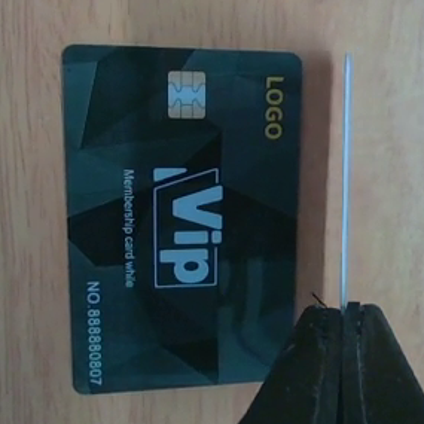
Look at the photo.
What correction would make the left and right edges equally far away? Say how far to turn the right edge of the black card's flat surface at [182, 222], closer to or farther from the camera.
turn it farther from the camera by 2 deg
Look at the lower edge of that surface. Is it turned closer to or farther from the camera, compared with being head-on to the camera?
farther from the camera
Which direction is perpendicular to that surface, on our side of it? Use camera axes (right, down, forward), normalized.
(0.01, 0.30, -0.95)
